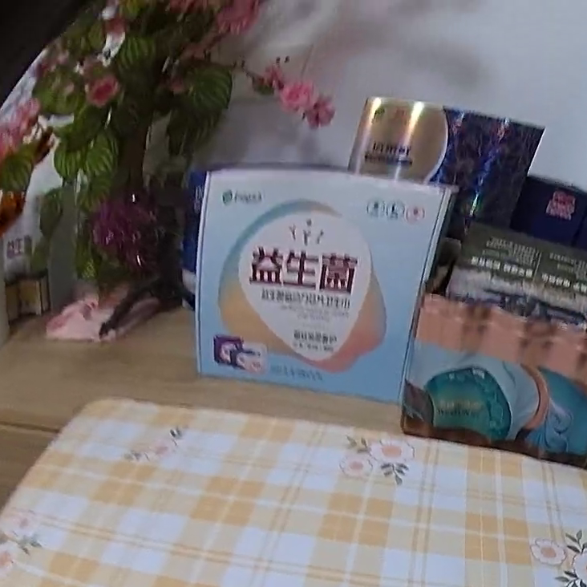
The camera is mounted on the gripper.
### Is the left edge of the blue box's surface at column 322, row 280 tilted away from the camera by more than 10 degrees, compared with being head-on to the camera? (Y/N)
Y

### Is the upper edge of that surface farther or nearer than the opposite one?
Nearer.

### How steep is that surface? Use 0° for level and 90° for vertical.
90 degrees.

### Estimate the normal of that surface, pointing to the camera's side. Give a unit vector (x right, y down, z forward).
x=-0.40, y=0.26, z=-0.88

